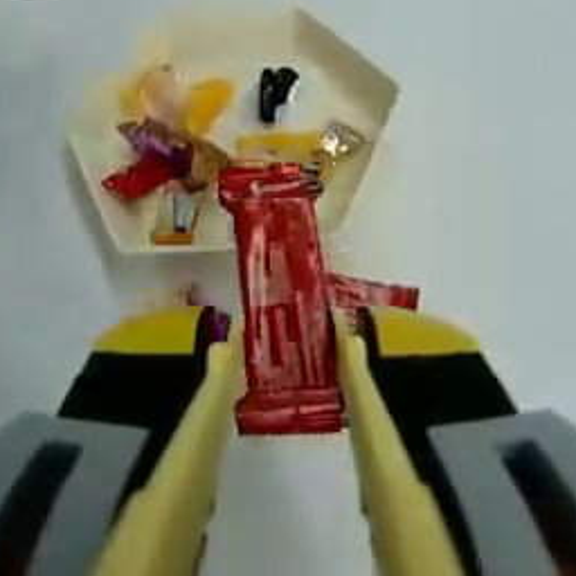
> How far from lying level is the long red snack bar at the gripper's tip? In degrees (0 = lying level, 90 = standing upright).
1 degree
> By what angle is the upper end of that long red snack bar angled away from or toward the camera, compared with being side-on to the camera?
away by 24 degrees
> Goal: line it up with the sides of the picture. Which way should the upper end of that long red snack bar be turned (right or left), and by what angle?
turn it right by 5 degrees
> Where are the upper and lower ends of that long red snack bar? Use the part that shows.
<272, 161> and <296, 438>
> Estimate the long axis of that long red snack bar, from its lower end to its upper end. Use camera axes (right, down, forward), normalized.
x=-0.08, y=-0.92, z=0.39
